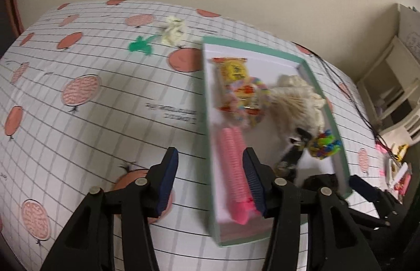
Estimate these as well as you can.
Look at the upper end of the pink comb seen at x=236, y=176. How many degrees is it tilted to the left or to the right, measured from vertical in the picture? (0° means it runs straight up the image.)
9 degrees left
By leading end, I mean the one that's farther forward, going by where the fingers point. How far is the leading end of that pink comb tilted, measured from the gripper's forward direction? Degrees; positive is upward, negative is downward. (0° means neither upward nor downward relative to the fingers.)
48
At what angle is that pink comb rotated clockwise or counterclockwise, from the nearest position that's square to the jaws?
9 degrees CCW
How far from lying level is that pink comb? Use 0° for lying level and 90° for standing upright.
3 degrees
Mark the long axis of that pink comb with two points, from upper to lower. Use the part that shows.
x=228, y=127 and x=242, y=224
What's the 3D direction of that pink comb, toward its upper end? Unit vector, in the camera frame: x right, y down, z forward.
(-0.12, -0.94, 0.31)
